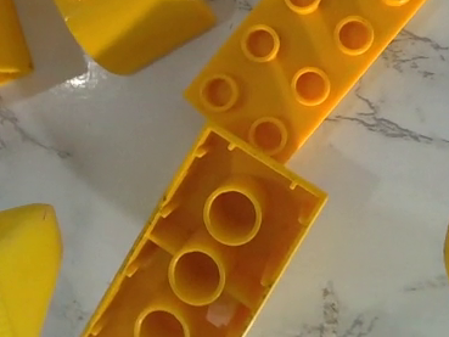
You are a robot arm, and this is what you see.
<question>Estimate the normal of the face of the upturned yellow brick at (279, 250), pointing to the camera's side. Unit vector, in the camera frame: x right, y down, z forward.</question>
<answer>x=-0.29, y=0.12, z=-0.95</answer>
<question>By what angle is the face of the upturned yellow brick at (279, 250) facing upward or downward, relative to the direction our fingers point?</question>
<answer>Up by 31 degrees</answer>
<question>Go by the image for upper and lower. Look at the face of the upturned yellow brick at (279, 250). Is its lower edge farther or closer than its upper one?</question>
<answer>Farther</answer>
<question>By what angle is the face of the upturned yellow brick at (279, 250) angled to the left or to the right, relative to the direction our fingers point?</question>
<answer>Left by 15 degrees</answer>
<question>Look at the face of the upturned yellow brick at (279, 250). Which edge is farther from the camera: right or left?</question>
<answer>Left</answer>
